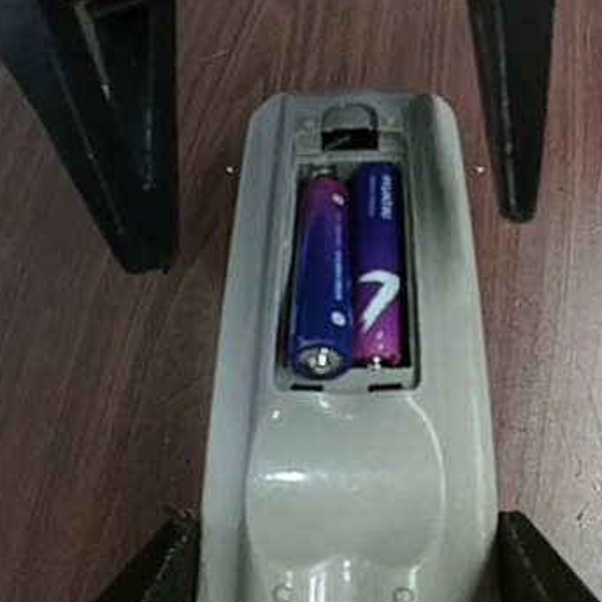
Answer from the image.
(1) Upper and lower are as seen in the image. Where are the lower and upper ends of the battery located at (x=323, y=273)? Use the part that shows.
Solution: (x=319, y=378) and (x=328, y=167)
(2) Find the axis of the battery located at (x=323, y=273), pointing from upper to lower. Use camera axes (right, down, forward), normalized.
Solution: (-0.06, 0.84, -0.53)
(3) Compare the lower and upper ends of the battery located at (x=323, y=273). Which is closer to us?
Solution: lower
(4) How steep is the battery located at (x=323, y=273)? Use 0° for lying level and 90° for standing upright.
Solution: 15 degrees
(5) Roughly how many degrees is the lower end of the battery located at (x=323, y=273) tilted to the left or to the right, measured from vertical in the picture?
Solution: 2 degrees left
